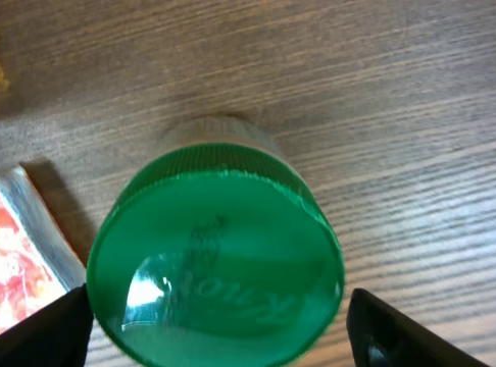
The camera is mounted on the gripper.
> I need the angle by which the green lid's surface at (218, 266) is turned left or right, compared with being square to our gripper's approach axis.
1 degree right.
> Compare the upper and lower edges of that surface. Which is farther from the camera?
Lower.
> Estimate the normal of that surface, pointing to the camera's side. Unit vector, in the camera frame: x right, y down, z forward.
x=0.09, y=0.25, z=-0.96
